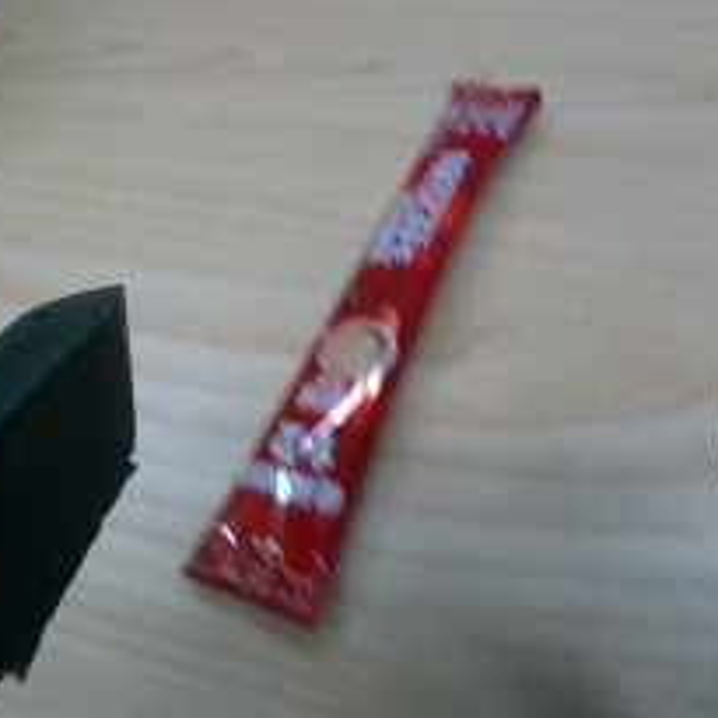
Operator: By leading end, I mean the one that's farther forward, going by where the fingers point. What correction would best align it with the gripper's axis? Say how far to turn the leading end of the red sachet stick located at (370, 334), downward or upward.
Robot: turn it 35 degrees downward
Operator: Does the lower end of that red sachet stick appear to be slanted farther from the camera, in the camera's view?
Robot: no
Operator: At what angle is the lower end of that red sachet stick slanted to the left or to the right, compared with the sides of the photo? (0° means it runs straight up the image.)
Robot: 25 degrees to the left
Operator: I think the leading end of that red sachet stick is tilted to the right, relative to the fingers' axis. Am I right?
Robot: yes
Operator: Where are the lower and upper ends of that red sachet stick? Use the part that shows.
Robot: (243, 602) and (493, 72)
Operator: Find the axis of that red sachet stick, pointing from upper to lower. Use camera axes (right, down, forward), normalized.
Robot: [-0.37, 0.78, -0.50]
